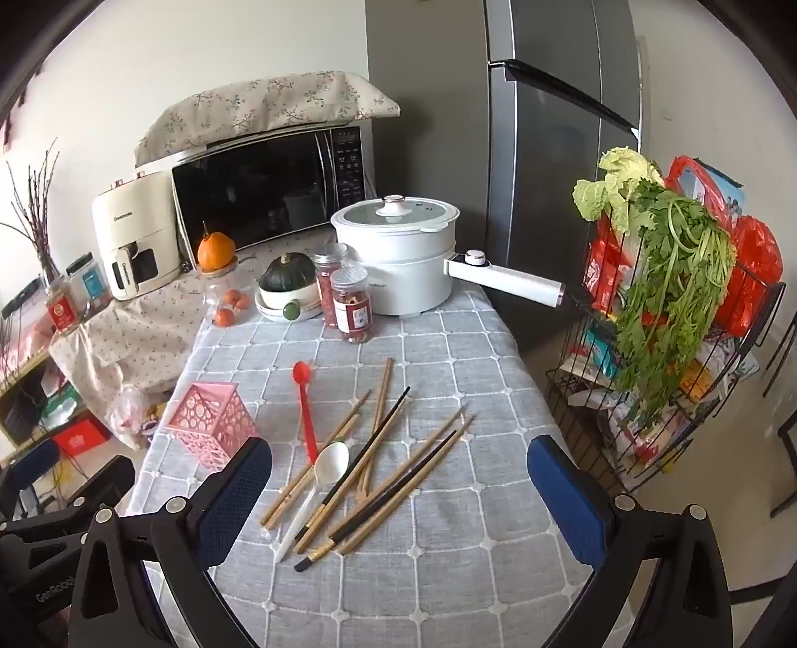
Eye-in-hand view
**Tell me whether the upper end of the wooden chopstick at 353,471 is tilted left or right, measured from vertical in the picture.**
right

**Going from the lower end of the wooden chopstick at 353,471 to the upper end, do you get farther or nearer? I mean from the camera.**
farther

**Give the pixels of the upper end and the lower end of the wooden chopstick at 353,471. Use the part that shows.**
410,388 and 294,551

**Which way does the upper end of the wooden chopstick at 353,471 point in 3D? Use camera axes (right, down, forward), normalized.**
x=0.47, y=-0.52, z=0.71

